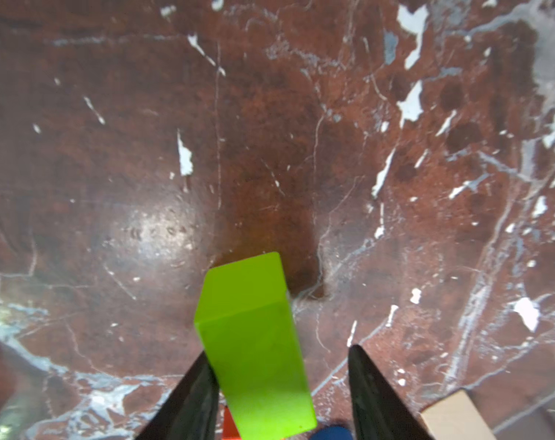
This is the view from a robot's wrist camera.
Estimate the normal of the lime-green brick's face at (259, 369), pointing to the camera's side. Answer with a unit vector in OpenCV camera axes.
x=0.07, y=0.33, z=-0.94

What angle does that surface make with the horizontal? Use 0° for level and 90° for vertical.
2 degrees

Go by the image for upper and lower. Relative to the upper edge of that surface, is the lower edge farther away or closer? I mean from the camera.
farther away

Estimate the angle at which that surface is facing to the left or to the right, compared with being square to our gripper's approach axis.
right by 6 degrees

